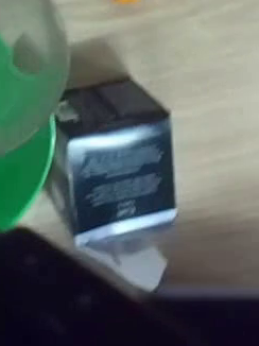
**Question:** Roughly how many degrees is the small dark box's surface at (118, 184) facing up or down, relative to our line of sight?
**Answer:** 28° down

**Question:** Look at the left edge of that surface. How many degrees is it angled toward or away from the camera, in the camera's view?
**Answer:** 25° toward

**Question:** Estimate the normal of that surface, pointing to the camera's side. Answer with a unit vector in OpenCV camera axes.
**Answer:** x=0.40, y=0.42, z=-0.82

